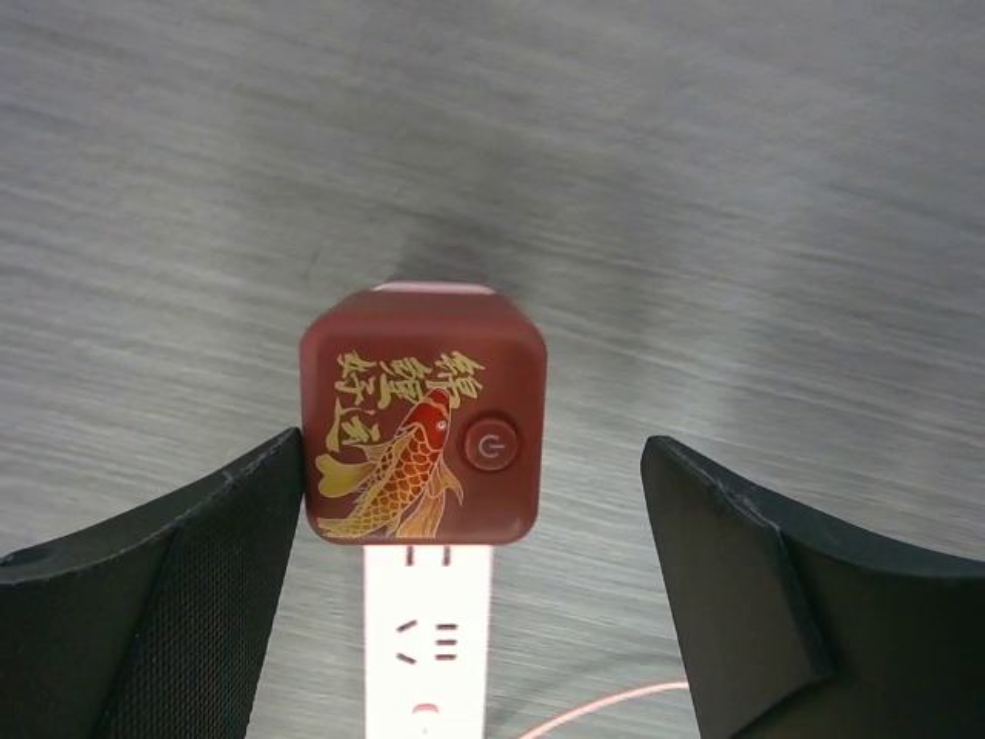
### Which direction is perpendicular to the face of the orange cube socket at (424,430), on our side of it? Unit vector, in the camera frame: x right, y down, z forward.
(0.11, 0.18, -0.98)

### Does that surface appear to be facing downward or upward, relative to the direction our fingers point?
upward

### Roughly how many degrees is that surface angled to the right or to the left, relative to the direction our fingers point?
to the right by 7°

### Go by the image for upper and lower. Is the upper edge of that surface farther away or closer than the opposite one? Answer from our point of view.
closer

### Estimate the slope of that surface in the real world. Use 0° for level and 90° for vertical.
5°

